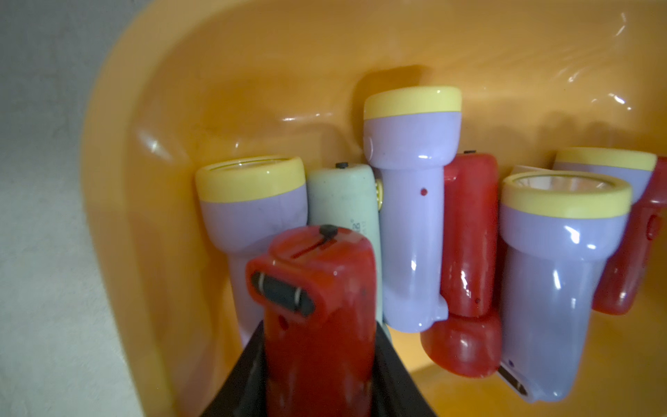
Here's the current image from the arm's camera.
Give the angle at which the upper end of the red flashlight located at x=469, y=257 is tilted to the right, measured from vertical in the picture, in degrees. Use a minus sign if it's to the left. 1
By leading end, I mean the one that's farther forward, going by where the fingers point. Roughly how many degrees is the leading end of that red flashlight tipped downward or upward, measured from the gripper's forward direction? 72 deg up
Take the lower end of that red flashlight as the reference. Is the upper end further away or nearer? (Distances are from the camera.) nearer
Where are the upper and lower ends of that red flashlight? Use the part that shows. x=470, y=151 and x=467, y=378
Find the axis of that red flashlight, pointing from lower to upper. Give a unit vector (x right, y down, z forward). (-0.08, -0.98, -0.18)
